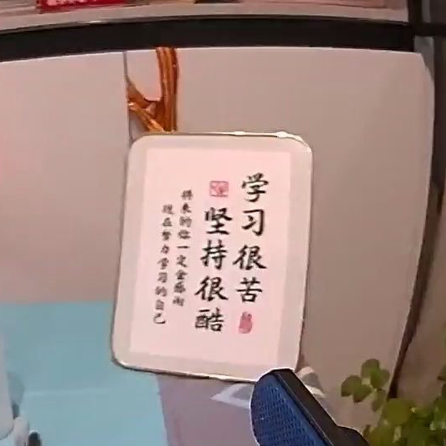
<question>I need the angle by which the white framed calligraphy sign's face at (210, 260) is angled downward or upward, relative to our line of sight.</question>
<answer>Up by 2 deg</answer>
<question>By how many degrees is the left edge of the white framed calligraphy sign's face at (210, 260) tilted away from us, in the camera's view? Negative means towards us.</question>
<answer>6</answer>
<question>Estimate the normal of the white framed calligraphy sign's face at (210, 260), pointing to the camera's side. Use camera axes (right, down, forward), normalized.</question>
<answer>x=-0.08, y=-0.11, z=-0.99</answer>
